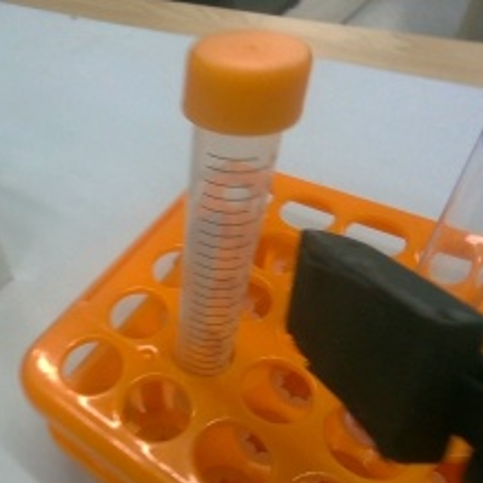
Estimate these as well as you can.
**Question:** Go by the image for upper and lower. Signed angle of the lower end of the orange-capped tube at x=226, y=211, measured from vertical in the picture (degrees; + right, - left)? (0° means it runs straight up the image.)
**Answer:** -10

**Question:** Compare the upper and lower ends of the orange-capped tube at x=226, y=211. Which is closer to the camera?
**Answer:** upper

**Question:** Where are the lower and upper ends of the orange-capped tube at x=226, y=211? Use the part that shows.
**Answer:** x=198, y=374 and x=257, y=31

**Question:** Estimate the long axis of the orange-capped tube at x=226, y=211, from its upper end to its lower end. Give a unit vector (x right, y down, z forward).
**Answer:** (-0.14, 0.74, 0.66)

